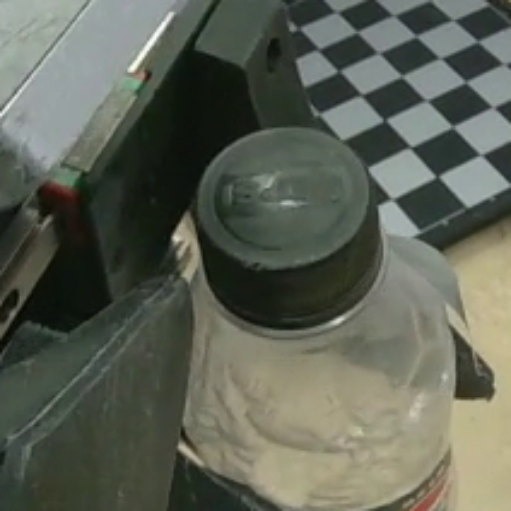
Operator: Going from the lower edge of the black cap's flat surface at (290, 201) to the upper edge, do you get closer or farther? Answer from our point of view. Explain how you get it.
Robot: Normal (right, down, forward): (-0.07, -0.47, -0.88)
Result: Farther.
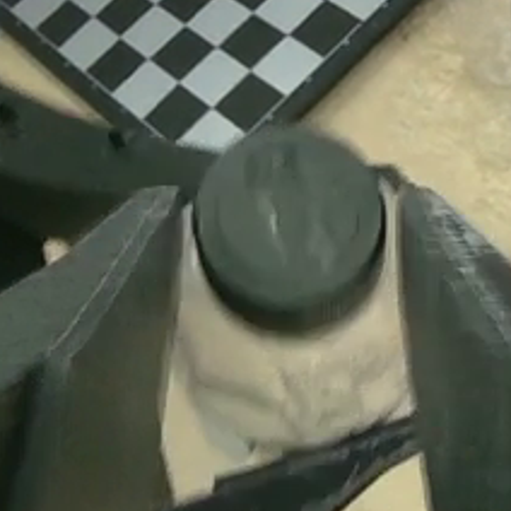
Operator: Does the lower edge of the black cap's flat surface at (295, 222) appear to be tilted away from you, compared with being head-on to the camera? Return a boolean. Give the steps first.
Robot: Normal (right, down, forward): (-0.19, -0.23, -0.95)
Result: False
